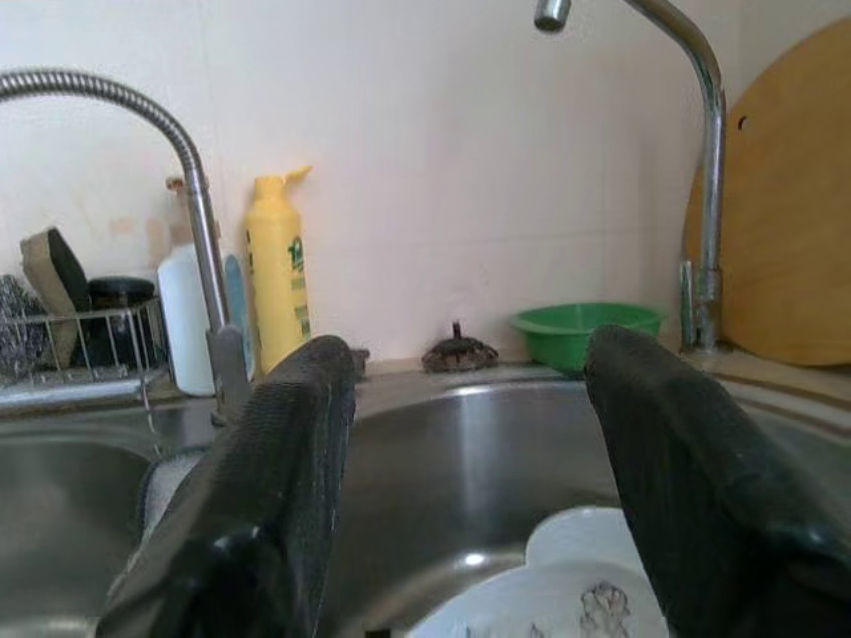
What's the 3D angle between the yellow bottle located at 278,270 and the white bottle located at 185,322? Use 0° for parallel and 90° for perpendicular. 5°
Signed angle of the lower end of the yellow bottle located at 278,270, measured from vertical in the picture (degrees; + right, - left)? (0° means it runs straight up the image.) 6
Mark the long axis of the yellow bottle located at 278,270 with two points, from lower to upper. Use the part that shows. 288,370 and 267,167
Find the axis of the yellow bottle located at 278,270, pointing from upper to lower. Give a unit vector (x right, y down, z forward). (0.09, 0.99, 0.09)
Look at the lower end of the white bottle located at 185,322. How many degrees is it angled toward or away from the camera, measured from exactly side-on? away by 8°
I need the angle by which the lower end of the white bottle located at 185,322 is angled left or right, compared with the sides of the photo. right by 7°
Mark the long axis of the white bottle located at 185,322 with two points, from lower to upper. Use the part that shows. 194,398 and 177,245
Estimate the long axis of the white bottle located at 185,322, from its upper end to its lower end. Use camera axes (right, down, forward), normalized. (0.05, 0.99, 0.16)
